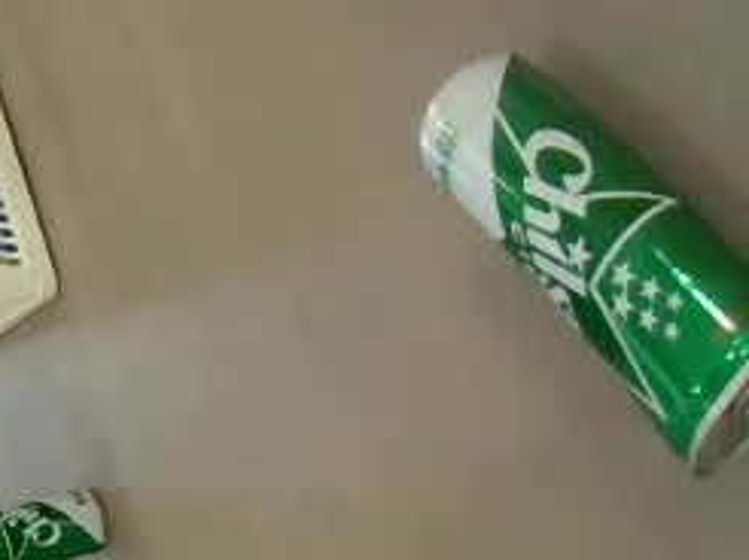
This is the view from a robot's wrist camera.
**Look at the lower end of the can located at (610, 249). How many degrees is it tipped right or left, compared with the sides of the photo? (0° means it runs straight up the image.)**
right by 39°

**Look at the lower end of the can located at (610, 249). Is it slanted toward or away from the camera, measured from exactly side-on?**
toward

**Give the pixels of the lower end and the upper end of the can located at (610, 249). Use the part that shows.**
(748, 439) and (454, 75)

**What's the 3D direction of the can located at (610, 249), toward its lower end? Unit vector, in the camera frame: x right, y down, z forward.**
(0.51, 0.69, -0.52)

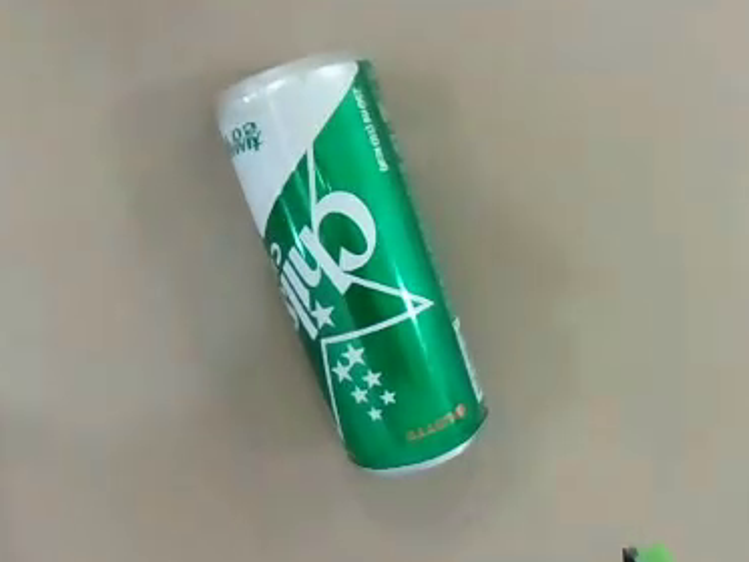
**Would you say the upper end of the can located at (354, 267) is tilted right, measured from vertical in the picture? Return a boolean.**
false

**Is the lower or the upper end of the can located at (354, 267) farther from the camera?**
lower

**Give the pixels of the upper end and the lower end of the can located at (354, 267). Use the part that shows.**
(286, 64) and (421, 469)

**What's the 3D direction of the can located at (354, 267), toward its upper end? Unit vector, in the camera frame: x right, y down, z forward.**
(-0.31, -0.93, -0.18)

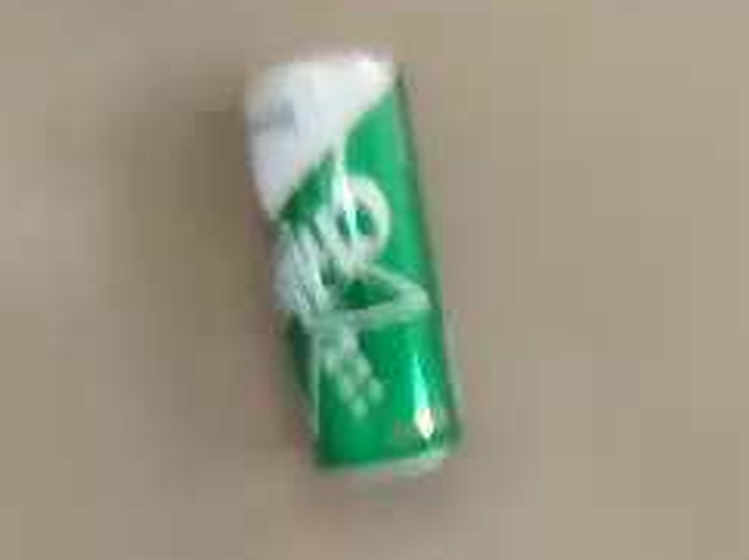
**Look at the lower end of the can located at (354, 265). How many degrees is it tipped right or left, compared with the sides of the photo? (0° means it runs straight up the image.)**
right by 10°

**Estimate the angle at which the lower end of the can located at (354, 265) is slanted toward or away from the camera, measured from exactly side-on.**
away by 3°

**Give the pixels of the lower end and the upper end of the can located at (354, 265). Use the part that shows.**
(392, 475) and (320, 55)

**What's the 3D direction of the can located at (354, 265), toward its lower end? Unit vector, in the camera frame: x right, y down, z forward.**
(0.17, 0.98, 0.06)

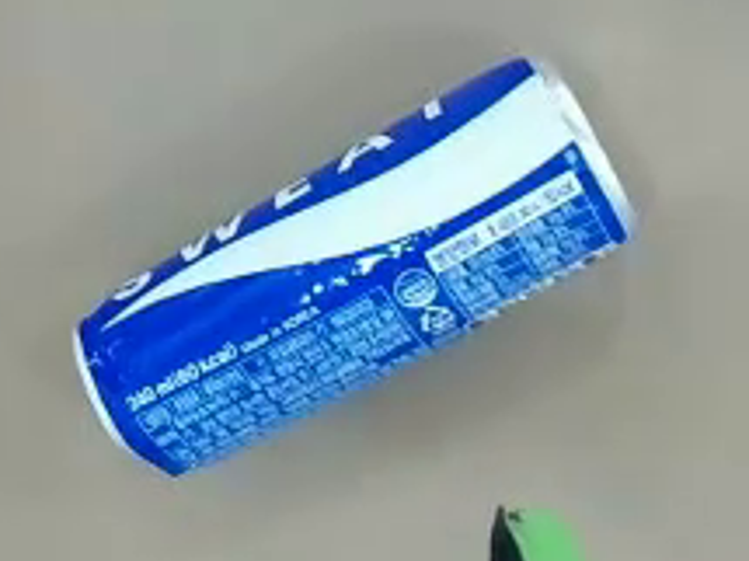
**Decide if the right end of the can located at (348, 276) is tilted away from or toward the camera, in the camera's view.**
toward

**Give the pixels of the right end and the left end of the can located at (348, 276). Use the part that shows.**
(599, 141) and (95, 404)

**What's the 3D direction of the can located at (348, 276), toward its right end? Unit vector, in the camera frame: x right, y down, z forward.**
(0.88, -0.45, -0.17)

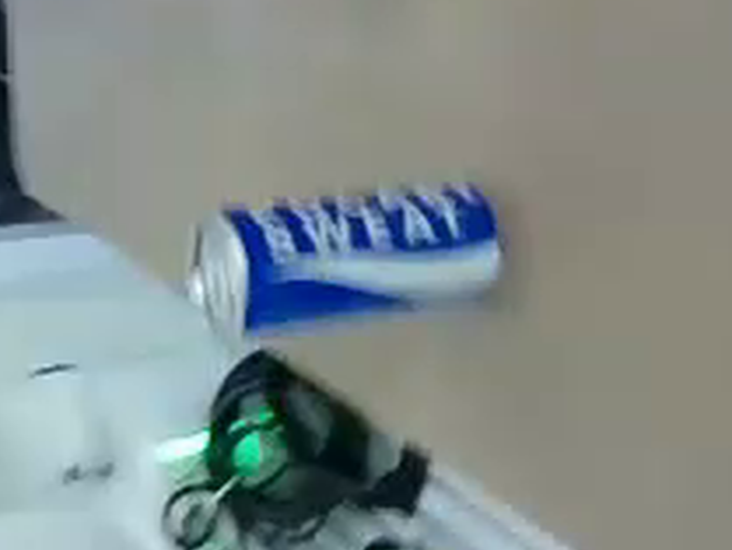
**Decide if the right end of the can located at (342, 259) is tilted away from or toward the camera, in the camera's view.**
away

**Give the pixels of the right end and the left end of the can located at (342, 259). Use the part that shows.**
(499, 232) and (186, 285)

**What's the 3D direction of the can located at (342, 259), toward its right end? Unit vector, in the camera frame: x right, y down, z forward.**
(0.88, -0.15, 0.45)

